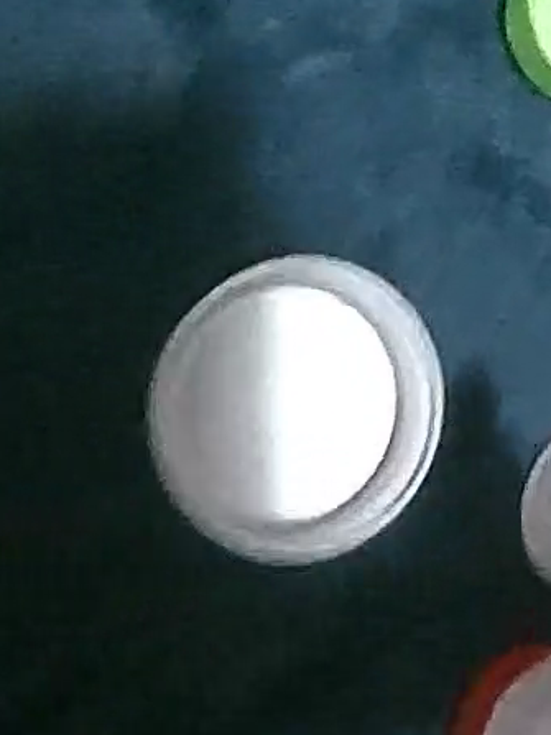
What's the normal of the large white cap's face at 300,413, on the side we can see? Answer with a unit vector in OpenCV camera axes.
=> (0.24, 0.01, -0.97)
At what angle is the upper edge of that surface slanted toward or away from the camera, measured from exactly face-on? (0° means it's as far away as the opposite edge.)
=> 3° toward the camera
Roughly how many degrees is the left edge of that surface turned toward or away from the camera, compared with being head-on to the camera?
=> 15° toward the camera
